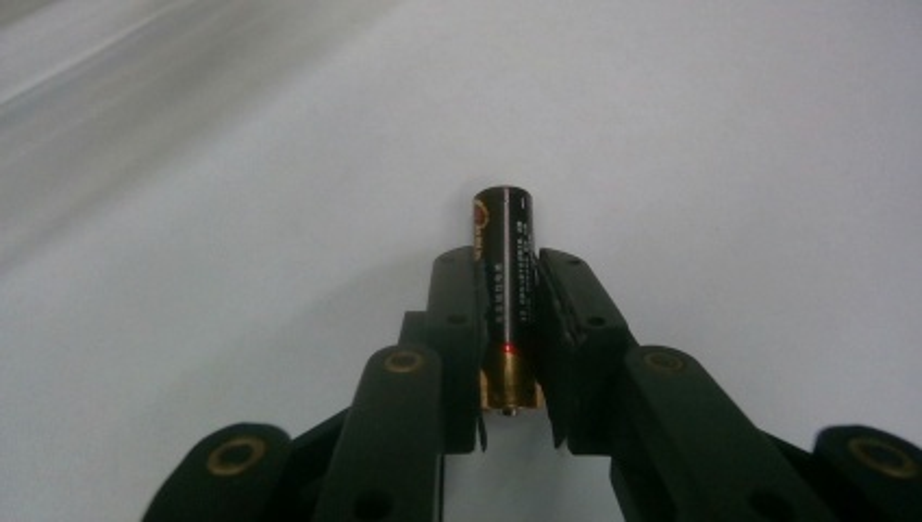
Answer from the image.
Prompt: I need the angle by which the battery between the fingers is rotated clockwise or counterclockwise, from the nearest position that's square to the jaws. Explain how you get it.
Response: Ends: upper x=502, y=187; lower x=513, y=414
Axis, lower to upper (right, down, forward): [-0.03, -0.98, 0.20]
Fingers: [0.00, -0.30, 0.95]
Result: 2° counterclockwise.

